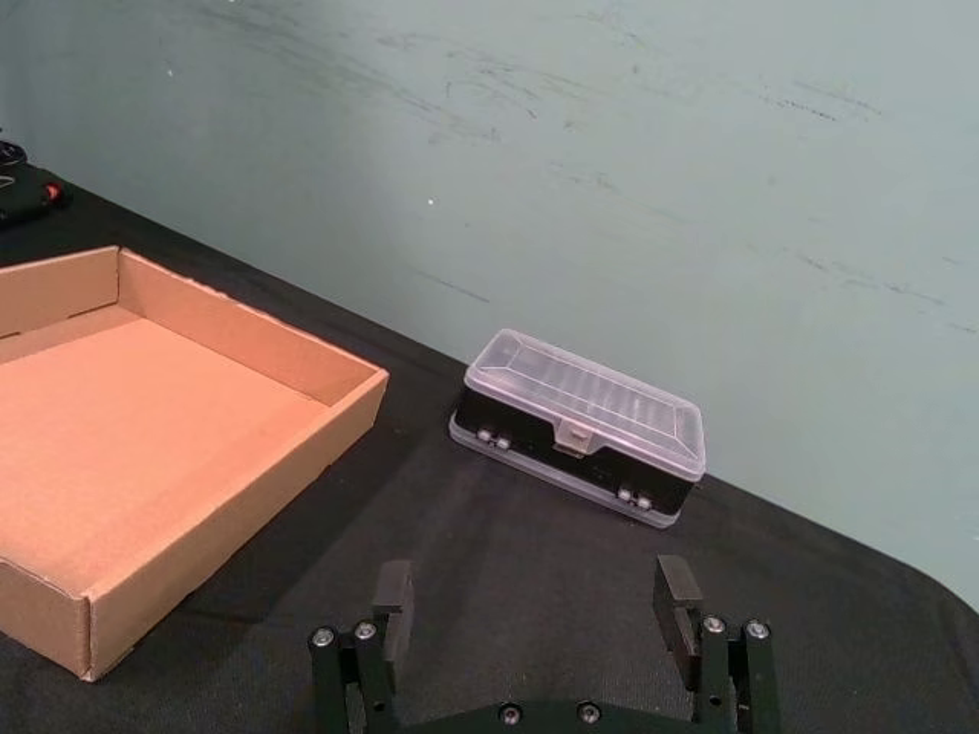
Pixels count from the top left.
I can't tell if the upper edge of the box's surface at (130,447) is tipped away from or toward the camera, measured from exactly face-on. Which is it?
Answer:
Away
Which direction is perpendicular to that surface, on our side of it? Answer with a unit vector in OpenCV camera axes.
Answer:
x=0.31, y=-0.84, z=-0.44
